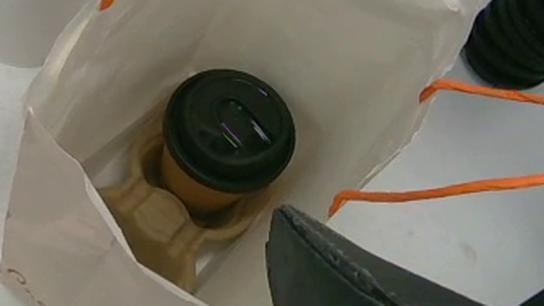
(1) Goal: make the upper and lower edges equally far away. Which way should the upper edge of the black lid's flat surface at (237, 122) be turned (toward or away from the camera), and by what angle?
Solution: turn it 32° toward the camera
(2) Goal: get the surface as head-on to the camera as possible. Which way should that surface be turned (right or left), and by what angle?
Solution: turn it 17° left
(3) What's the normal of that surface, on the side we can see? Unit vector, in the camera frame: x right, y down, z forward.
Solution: [0.29, -0.47, -0.83]
